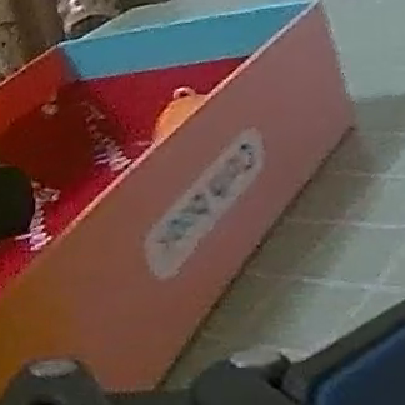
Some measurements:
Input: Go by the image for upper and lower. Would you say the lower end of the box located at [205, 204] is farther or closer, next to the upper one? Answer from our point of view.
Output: closer
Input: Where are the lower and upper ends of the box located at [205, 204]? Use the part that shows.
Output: [148, 271] and [264, 138]
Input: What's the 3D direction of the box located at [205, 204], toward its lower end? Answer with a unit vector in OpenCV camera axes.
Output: (-0.50, 0.53, -0.69)
